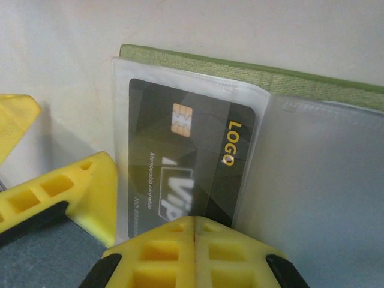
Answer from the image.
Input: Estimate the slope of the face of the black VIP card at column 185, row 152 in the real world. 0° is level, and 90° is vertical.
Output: 1°
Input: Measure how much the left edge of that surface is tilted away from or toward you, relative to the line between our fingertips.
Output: 37° away
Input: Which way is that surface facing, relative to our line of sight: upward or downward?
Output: down
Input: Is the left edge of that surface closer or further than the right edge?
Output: further
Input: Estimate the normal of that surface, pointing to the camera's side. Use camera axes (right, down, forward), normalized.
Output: [-0.60, 0.23, -0.76]
